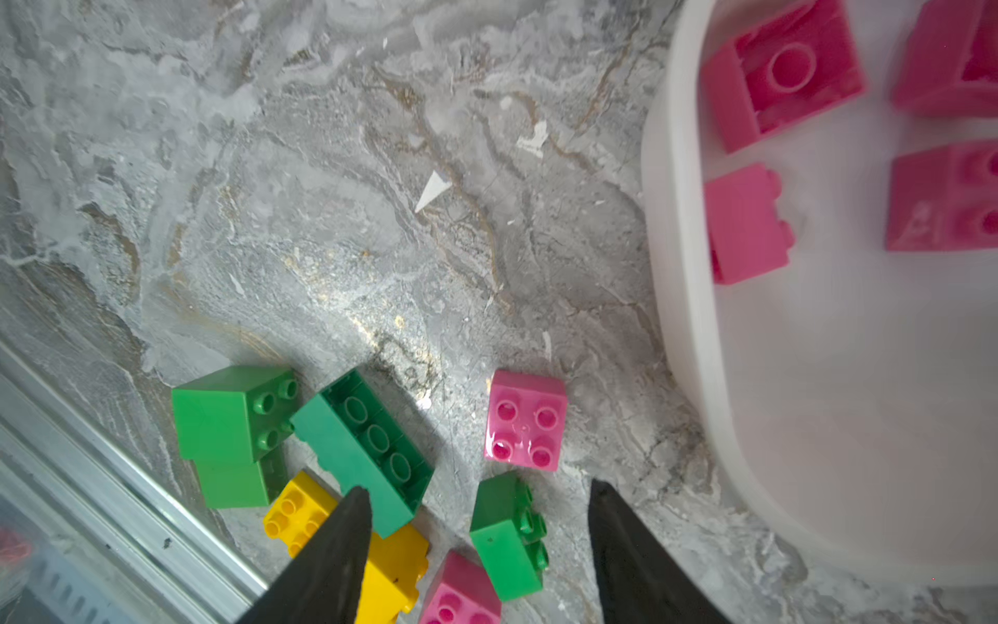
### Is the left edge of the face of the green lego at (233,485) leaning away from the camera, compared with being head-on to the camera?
Yes.

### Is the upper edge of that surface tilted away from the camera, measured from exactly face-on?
No.

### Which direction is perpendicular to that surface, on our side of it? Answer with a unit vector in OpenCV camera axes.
x=-0.09, y=0.17, z=-0.98

